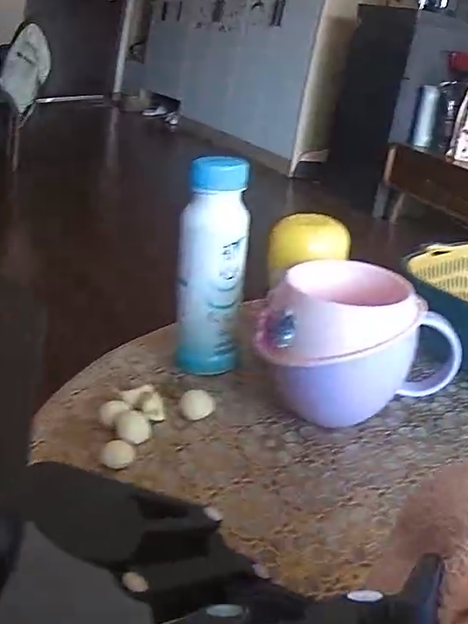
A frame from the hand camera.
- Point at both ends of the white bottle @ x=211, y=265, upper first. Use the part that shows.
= x=222, y=156 and x=206, y=375
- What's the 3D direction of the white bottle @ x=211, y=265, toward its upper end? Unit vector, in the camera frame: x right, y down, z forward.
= (0.05, -0.94, -0.34)
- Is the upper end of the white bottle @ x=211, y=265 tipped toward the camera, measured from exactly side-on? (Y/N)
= Y
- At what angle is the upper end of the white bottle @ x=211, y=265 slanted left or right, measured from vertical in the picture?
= Right by 4°
